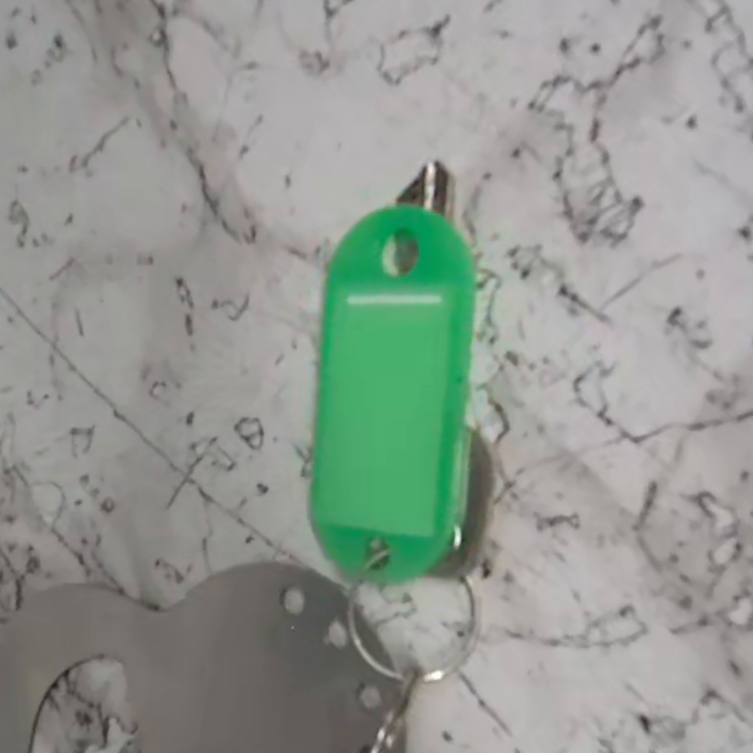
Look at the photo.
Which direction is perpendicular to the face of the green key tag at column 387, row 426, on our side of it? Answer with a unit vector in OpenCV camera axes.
[-0.36, -0.04, -0.93]
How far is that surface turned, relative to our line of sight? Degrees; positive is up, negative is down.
0
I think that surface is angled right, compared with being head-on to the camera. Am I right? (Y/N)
N
